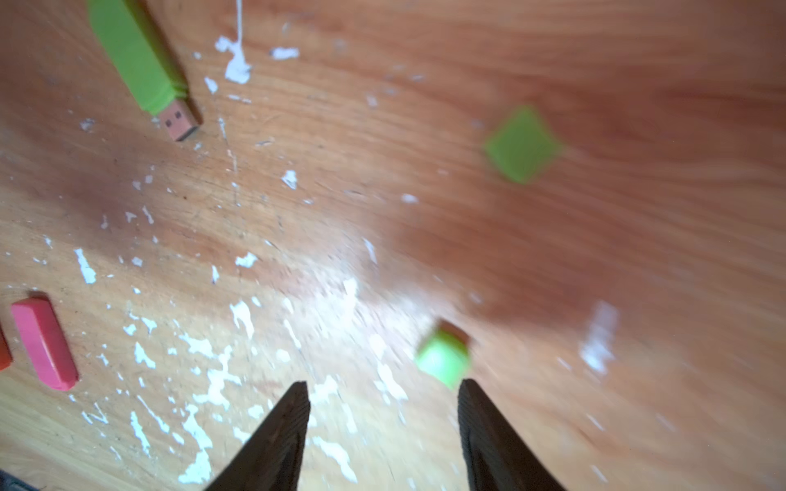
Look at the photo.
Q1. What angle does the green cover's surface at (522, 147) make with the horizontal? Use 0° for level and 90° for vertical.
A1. 2°

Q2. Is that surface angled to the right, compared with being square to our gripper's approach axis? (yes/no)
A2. No

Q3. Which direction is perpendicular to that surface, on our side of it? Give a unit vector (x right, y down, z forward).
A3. x=-0.19, y=0.30, z=-0.93

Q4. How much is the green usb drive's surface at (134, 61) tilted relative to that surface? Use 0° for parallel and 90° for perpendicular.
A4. 4°

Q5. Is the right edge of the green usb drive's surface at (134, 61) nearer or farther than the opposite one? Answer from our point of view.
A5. Nearer

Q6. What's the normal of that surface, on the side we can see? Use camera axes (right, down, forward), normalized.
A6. x=-0.14, y=0.28, z=-0.95

